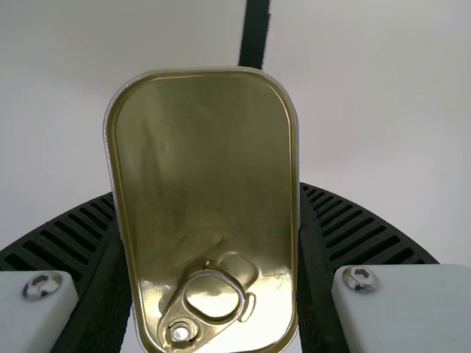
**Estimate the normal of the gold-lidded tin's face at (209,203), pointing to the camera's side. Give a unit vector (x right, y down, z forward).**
(0.08, 0.12, -0.99)

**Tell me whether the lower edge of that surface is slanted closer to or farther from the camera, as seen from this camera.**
farther

